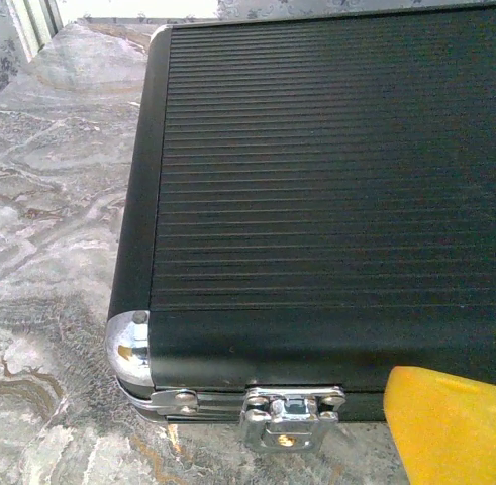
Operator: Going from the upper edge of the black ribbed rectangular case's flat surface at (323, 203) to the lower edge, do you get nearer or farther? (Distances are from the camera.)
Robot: Nearer
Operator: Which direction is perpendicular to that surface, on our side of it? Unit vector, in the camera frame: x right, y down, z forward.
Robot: x=0.05, y=-0.62, z=-0.78
